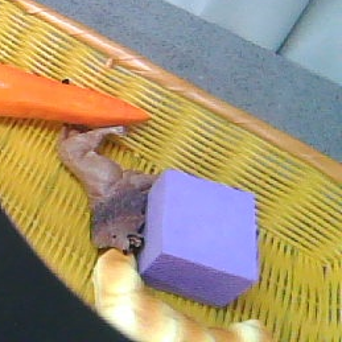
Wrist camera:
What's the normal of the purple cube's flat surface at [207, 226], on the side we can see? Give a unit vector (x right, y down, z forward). x=0.33, y=-0.47, z=-0.82
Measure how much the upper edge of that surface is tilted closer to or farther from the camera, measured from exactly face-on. farther by 26 deg
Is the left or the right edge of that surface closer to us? left
